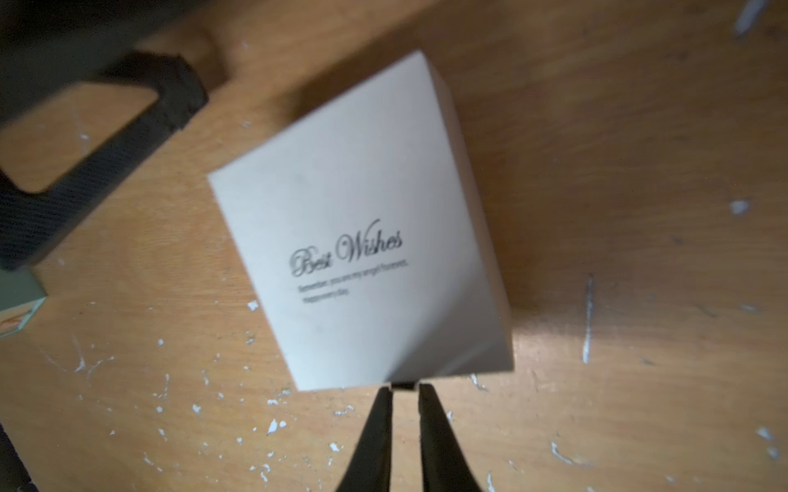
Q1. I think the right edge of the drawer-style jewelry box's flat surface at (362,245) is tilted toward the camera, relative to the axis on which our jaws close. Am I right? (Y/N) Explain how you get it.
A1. Normal (right, down, forward): [-0.30, 0.23, -0.93]
Line between the fingertips: [1.00, 0.01, -0.01]
Result: Y

